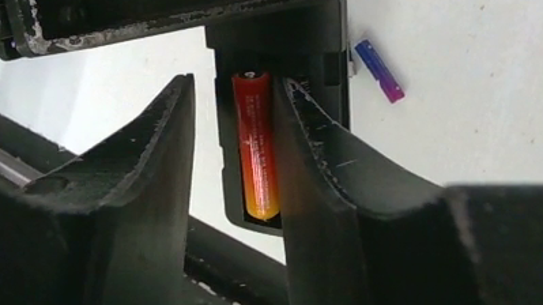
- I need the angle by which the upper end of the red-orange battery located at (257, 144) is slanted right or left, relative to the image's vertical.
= Left by 5 degrees.
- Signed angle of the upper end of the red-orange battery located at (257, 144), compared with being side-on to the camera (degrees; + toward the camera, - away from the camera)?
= 25
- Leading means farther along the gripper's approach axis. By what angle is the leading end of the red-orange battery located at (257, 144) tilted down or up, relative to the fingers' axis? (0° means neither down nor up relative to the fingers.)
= Up by 51 degrees.
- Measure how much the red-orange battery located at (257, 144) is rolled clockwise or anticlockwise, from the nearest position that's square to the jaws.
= Anticlockwise by 6 degrees.
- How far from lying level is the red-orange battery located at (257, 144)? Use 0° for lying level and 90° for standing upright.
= 17 degrees.
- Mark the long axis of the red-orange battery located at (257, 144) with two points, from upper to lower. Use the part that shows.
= (250, 71) and (264, 220)
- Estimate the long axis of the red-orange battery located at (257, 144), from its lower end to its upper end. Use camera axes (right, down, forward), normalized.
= [-0.07, -0.90, -0.44]
